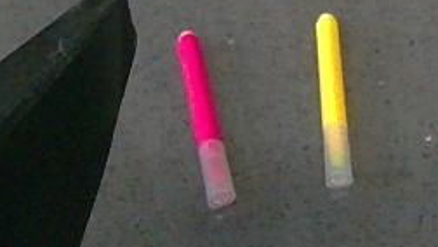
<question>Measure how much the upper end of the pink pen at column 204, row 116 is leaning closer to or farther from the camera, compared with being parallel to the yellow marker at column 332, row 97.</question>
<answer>6° farther from the camera</answer>
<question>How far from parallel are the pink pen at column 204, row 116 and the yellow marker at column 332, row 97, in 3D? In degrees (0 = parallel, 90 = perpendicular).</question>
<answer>15°</answer>
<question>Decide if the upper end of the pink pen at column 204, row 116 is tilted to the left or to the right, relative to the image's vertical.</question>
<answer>to the left</answer>
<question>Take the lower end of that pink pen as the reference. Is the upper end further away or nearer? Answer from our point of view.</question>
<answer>further away</answer>
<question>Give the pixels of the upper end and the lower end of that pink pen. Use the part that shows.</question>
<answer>column 186, row 31 and column 223, row 206</answer>
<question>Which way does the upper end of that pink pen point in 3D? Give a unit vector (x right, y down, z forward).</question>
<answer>[-0.21, -0.78, 0.59]</answer>
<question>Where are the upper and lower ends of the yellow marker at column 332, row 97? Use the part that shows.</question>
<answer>column 326, row 14 and column 339, row 187</answer>
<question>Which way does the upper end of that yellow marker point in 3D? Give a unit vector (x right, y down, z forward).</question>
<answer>[0.03, -0.87, 0.50]</answer>
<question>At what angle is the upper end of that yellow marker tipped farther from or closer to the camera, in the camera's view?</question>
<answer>32° farther from the camera</answer>
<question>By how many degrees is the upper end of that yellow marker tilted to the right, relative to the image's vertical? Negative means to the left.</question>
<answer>-5</answer>
